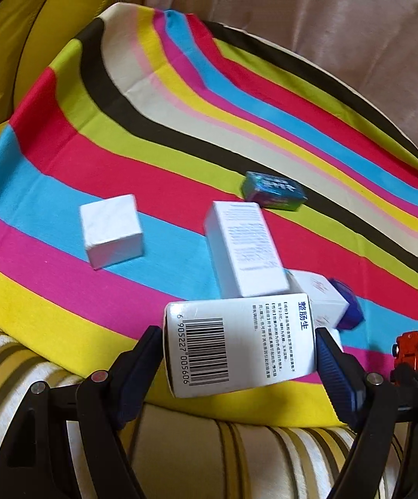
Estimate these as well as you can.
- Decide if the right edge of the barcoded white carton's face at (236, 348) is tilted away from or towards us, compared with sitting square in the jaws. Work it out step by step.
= Normal (right, down, forward): [0.13, -0.36, -0.92]
Line between the fingertips: [1.00, 0.00, -0.10]
Result: away
